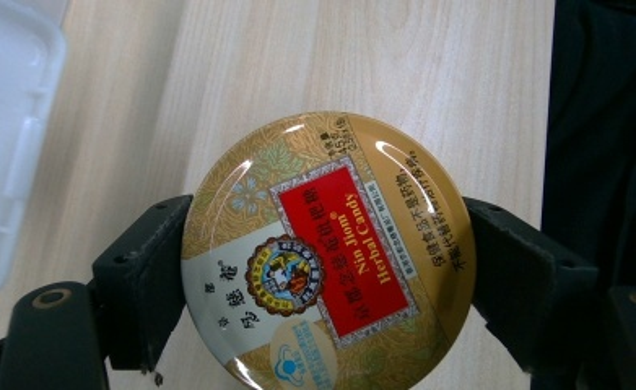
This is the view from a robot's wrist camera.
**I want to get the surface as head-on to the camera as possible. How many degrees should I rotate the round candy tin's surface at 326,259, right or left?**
turn it 6 deg left

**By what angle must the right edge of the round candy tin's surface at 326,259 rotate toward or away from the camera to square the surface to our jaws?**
0 deg

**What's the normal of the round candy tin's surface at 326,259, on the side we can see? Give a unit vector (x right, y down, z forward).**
[0.08, -0.04, -1.00]

